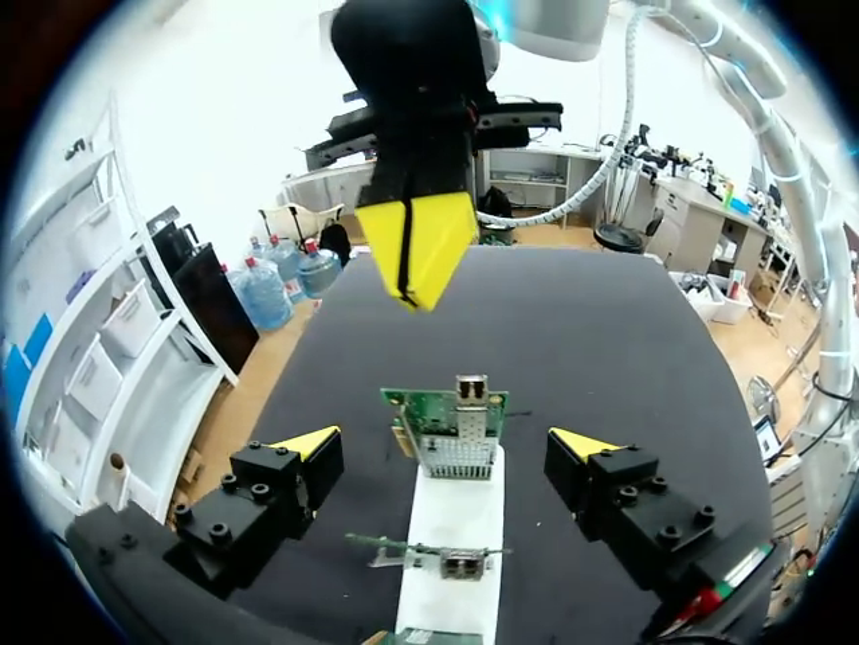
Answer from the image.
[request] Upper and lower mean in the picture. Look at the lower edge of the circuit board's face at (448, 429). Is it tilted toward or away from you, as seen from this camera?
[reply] away
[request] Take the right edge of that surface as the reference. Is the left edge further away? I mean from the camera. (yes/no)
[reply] yes
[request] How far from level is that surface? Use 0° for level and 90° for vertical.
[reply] 85 degrees
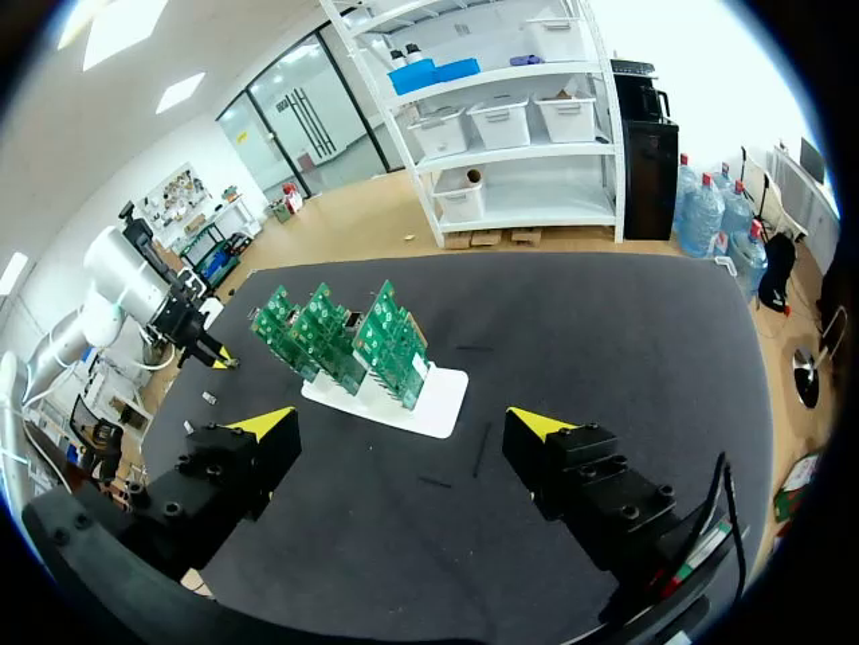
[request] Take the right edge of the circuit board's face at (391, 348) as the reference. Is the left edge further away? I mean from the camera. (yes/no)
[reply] no
